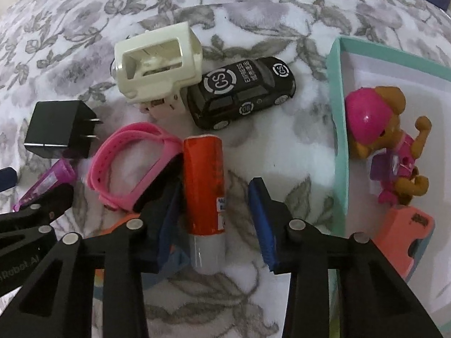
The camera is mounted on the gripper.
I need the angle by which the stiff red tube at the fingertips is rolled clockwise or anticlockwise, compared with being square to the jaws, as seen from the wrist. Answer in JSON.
{"direction": "anticlockwise", "degrees": 6}
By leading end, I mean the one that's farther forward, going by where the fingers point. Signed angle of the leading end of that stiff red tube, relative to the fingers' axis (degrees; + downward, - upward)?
-63
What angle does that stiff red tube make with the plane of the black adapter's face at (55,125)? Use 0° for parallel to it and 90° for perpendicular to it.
11°.
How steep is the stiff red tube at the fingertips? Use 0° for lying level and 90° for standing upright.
11°.
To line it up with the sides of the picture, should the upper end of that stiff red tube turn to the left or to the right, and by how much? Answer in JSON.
{"turn": "right", "degrees": 5}
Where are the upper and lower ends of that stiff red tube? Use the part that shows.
(199,135) and (211,274)
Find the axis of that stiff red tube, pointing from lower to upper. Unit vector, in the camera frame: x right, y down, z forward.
(-0.09, -1.00, 0.01)
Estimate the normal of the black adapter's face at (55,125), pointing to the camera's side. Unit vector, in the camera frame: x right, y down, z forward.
(0.03, -0.20, -0.98)
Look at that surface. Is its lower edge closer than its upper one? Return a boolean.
True
